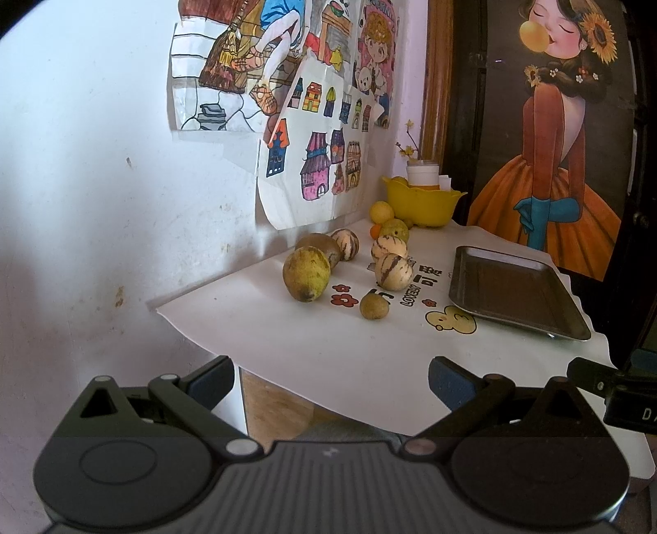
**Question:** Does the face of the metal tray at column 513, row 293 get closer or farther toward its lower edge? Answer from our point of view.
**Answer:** closer

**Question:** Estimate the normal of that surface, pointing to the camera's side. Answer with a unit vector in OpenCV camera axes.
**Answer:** [0.05, -0.92, -0.39]

